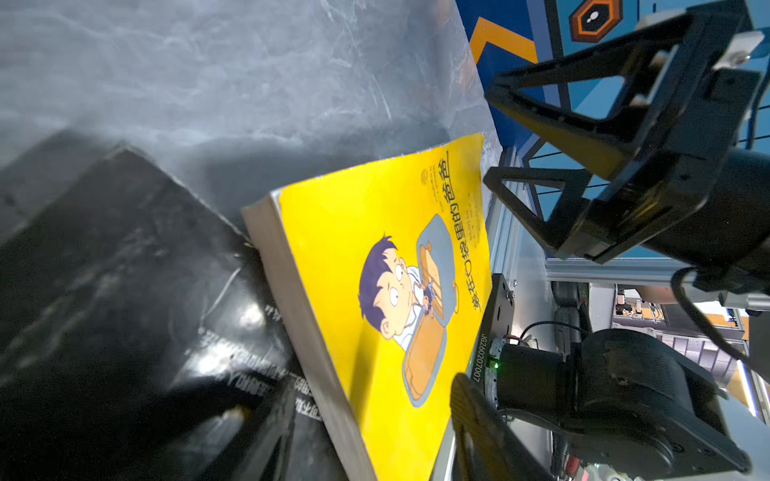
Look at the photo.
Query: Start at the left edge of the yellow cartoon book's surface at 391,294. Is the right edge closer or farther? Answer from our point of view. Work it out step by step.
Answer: Normal (right, down, forward): x=0.82, y=-0.07, z=-0.57
Result: farther
